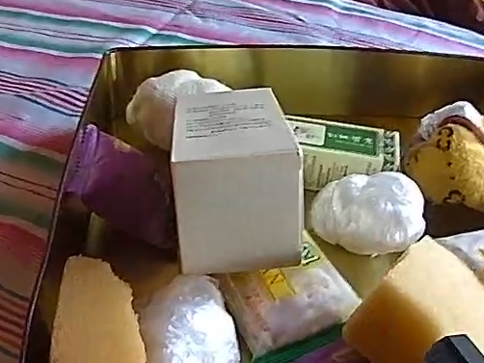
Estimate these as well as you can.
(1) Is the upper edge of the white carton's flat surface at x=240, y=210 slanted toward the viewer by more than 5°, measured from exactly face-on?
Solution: Yes
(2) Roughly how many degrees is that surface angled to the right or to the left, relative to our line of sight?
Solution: To the right by 5°
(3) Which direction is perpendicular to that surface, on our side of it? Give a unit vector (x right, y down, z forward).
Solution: (0.08, 0.38, -0.92)
